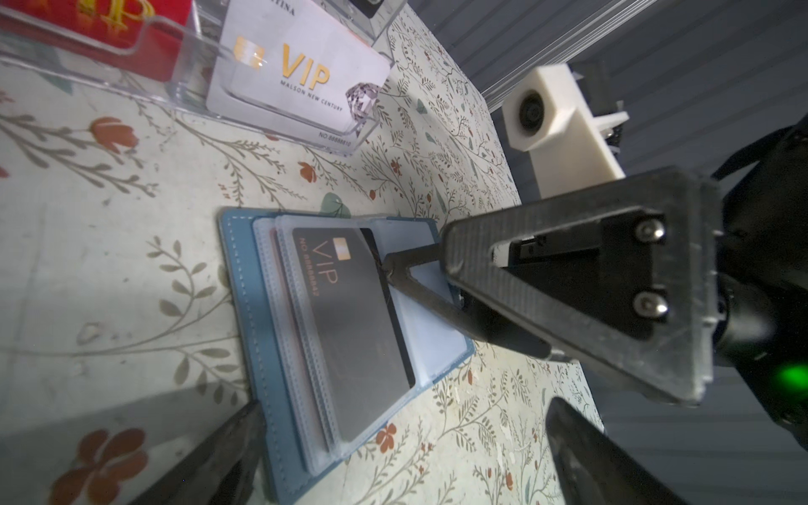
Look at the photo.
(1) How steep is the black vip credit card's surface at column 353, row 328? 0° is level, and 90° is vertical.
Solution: 1°
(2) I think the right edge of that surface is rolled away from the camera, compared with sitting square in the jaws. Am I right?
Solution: Yes
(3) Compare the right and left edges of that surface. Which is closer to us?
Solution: Left
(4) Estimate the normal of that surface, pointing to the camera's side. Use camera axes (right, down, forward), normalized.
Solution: (0.76, -0.32, -0.57)
